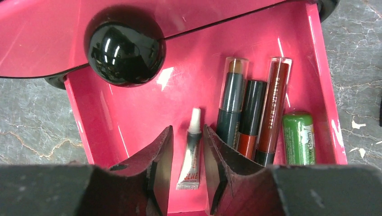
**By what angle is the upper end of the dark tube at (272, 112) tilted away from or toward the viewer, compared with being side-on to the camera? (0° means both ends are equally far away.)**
9° toward

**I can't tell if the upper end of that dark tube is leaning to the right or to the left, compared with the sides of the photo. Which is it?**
right

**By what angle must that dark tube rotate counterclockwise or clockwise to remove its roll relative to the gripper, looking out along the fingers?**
turn it 7° CCW

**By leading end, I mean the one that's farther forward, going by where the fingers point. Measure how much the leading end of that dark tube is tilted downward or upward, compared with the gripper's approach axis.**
50° up

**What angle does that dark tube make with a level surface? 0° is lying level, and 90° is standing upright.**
12°

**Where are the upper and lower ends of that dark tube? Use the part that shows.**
(281, 57) and (263, 165)

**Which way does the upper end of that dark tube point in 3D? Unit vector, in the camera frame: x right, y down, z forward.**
[0.09, -0.98, -0.18]

